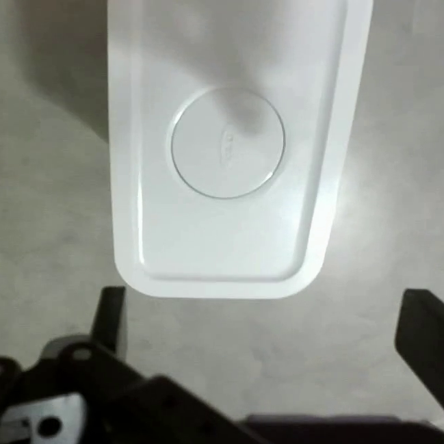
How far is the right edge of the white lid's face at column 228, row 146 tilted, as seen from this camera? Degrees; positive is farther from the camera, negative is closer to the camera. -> 7
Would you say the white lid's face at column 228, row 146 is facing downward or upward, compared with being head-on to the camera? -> Down.
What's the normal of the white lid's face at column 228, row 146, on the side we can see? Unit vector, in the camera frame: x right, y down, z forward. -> (0.10, 0.37, -0.92)
